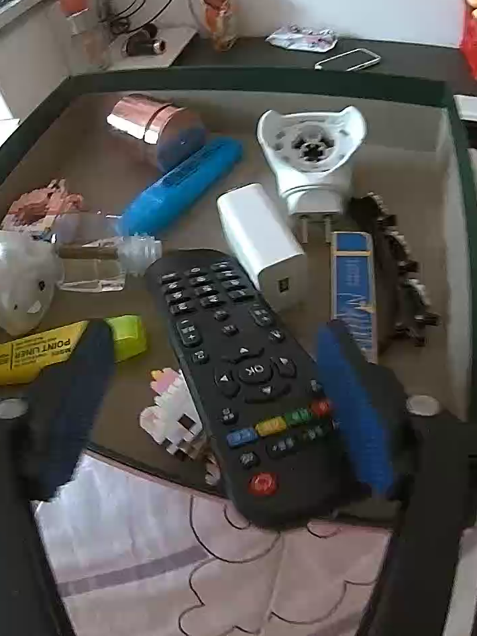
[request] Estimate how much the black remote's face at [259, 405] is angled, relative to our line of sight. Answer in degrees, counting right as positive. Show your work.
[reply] Normal (right, down, forward): [-0.09, -0.78, -0.61]
Result: -4
